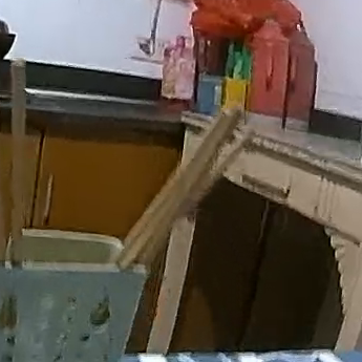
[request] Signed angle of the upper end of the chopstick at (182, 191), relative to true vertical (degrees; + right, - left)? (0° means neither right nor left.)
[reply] 28
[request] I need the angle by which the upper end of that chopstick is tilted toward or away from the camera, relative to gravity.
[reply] Toward by 5 degrees
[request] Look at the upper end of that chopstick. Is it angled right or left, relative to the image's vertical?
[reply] Right
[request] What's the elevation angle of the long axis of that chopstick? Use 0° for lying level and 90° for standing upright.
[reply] 62 degrees
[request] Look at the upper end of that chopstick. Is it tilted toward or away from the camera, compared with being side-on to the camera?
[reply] Toward
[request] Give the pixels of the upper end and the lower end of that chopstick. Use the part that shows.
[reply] (241, 111) and (119, 268)
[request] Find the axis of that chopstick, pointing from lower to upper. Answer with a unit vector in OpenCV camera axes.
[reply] (0.62, -0.76, -0.20)
